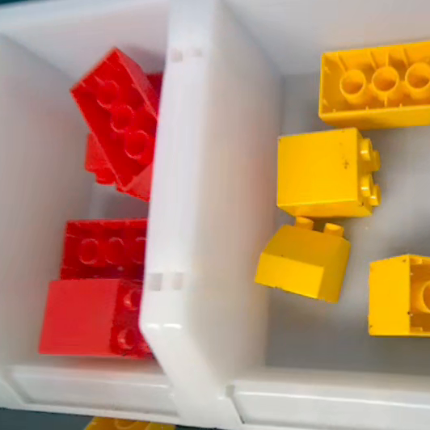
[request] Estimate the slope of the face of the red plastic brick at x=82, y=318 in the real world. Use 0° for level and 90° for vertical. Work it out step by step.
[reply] Normal (right, down, forward): x=-0.47, y=-0.22, z=-0.86
Up: x=-0.49, y=-0.21, z=-0.85
Result: 1 degree
